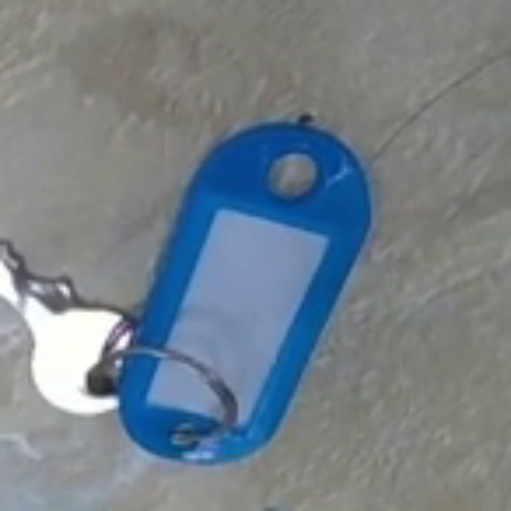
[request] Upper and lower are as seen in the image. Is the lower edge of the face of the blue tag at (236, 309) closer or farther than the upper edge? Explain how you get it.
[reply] Normal (right, down, forward): x=0.04, y=0.45, z=-0.89
Result: Farther
